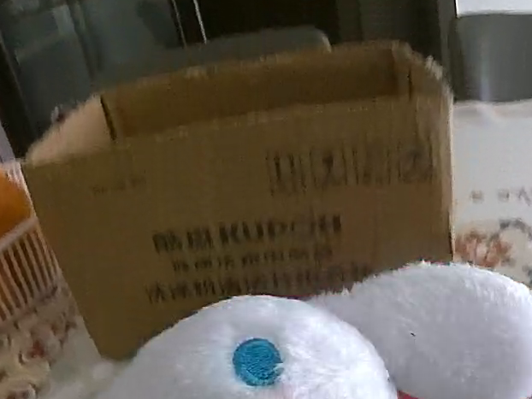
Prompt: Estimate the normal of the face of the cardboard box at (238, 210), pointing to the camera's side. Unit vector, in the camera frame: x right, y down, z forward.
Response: x=-0.07, y=0.47, z=-0.88

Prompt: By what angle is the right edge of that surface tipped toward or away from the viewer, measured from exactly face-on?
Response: toward by 7°

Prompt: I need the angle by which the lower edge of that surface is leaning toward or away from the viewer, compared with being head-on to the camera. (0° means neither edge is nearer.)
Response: away by 29°

